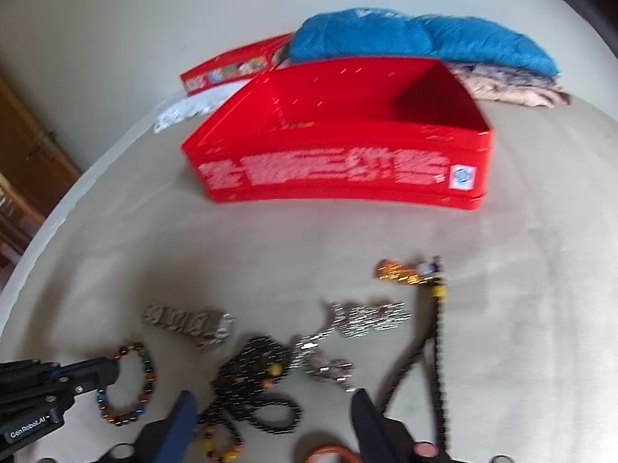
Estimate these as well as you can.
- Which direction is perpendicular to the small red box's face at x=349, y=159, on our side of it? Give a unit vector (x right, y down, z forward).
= x=-0.24, y=0.71, z=-0.66
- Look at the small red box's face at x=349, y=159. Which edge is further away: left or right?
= left
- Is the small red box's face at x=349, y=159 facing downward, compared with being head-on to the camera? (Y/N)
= Y
